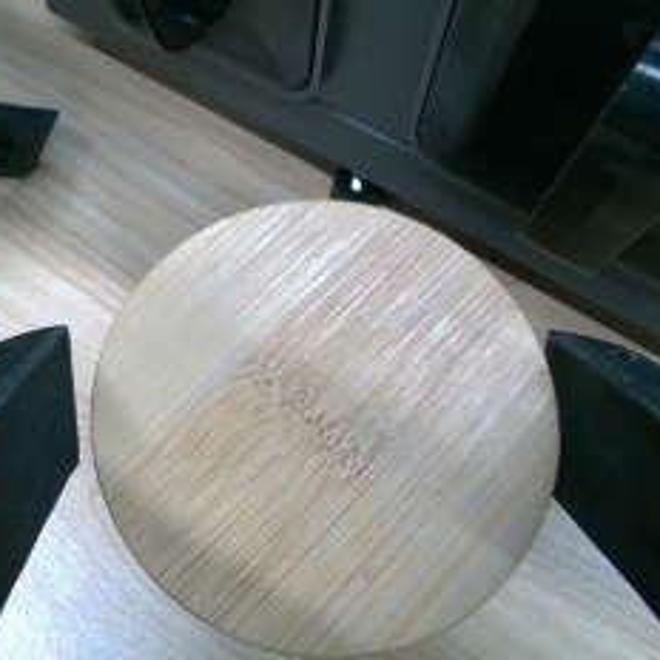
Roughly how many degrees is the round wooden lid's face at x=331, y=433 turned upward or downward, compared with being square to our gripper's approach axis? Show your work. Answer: Normal (right, down, forward): [0.11, -0.25, -0.96]
Fingers: [-0.13, -0.32, 0.94]
Result: 33 deg up
